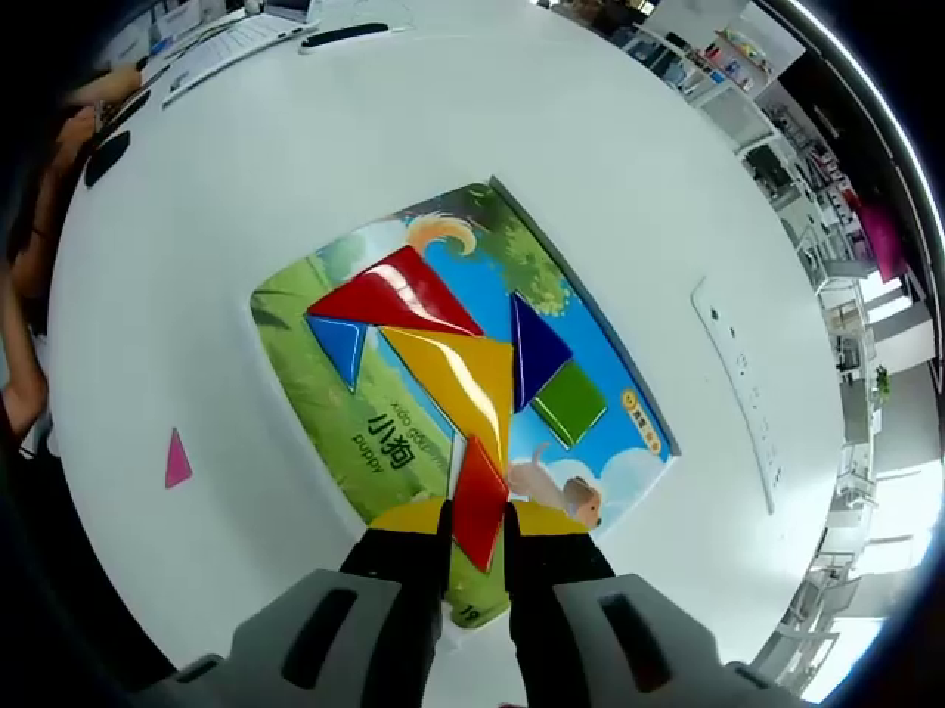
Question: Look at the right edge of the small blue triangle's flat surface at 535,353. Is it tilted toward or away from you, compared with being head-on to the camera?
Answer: away

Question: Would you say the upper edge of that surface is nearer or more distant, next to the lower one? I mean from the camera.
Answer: more distant

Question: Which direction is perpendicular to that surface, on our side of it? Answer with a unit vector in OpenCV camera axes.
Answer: (0.19, -0.23, -0.95)

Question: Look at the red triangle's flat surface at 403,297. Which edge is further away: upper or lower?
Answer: upper

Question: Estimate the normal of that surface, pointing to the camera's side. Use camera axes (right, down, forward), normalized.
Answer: (0.20, -0.25, -0.95)

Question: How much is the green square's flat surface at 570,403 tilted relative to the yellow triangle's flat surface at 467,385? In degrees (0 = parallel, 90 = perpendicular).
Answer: 1°

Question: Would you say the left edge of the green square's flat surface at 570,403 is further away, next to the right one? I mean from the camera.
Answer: no

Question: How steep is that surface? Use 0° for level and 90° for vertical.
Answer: 2°

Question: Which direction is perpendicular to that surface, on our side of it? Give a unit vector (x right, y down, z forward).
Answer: (0.19, -0.22, -0.96)

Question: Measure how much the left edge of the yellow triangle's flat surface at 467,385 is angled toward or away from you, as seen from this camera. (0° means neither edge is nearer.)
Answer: 11° toward

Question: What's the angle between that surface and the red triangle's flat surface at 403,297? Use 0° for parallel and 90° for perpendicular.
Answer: 1°

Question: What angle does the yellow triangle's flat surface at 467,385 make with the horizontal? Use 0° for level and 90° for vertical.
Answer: 2°

